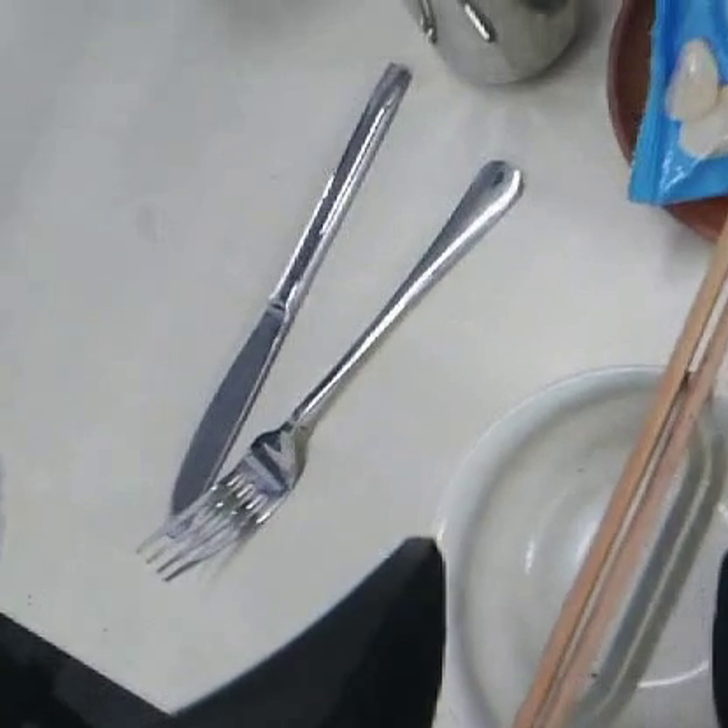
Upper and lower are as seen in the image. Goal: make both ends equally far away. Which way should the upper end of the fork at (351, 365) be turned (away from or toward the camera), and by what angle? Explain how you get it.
Ends: upper (513, 164); lower (172, 584)
Axis, lower to upper (right, down, forward): x=0.61, y=-0.78, z=-0.12
Result: Turn it away from the camera by 8°.

